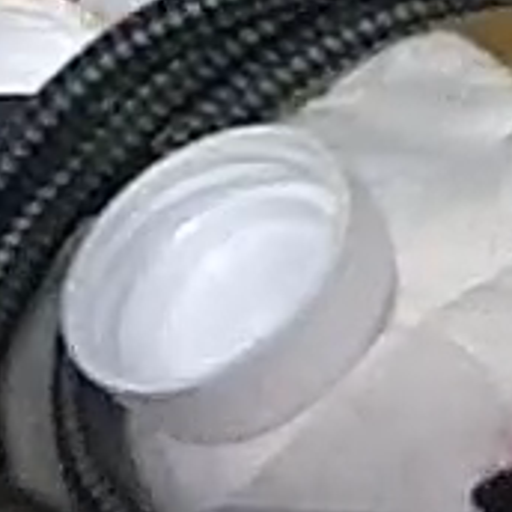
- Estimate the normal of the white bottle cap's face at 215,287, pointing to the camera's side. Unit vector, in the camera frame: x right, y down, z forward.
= (-0.41, -0.61, -0.67)
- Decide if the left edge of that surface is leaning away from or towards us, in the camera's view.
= Away.
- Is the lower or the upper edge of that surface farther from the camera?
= Upper.
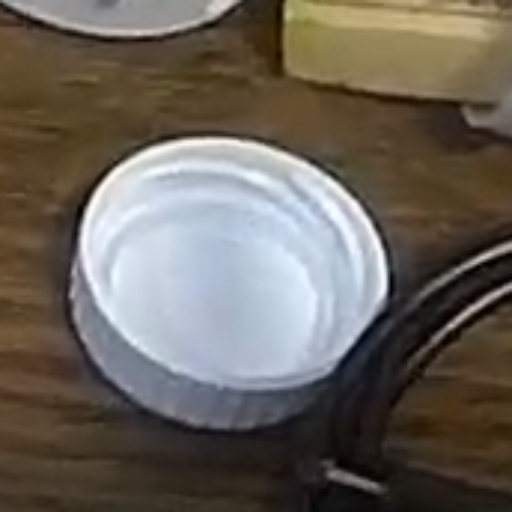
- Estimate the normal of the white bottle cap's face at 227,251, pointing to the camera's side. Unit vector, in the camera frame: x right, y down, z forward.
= (0.22, -0.52, -0.83)
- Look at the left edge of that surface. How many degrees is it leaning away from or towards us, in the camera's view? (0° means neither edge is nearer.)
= Towards by 15 degrees.
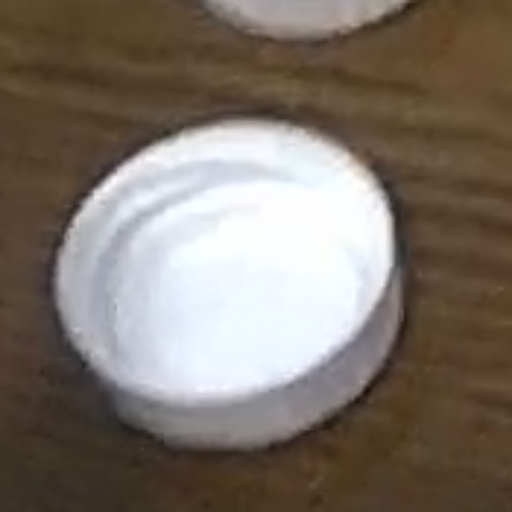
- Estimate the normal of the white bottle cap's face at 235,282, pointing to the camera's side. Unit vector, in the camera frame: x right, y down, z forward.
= (-0.23, -0.52, -0.82)
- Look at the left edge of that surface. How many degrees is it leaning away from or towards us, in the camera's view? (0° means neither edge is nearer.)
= Away by 16 degrees.
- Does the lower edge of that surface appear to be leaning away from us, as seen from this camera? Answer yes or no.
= No.
